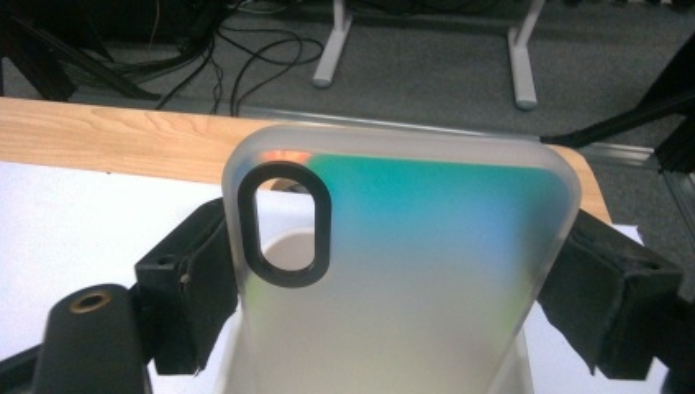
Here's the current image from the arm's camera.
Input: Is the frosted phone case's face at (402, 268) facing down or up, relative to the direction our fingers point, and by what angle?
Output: Down by 11°
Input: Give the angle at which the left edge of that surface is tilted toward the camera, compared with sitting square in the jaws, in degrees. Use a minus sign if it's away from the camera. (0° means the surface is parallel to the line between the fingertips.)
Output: 0
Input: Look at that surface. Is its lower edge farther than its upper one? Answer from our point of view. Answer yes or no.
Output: Yes
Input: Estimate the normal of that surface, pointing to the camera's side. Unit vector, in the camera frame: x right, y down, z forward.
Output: [0.00, 0.47, -0.88]
